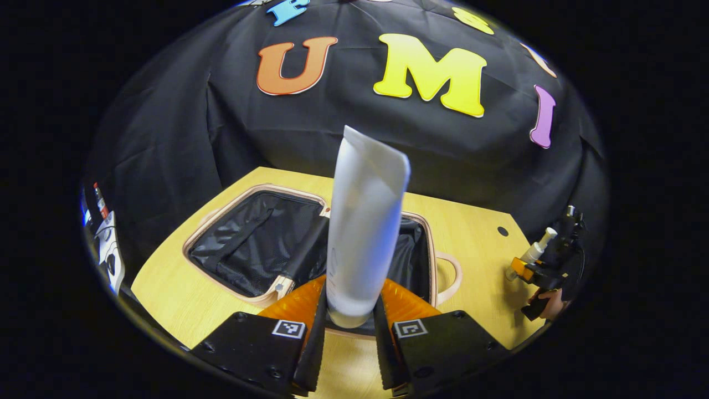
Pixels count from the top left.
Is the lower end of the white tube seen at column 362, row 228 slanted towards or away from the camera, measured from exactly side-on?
Away from the camera

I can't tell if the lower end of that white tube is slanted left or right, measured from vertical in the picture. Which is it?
Left

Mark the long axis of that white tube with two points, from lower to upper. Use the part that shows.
column 346, row 327 and column 375, row 127

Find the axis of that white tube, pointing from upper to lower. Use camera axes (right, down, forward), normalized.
x=-0.10, y=0.96, z=0.24

